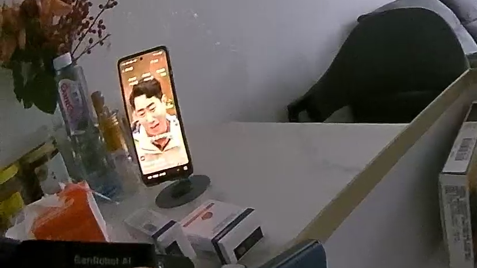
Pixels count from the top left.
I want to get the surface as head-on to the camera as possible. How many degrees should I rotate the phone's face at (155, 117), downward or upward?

turn it up by 6 degrees

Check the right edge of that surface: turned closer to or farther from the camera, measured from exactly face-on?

closer

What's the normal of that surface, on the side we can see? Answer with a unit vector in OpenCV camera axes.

x=-0.12, y=0.13, z=-0.98

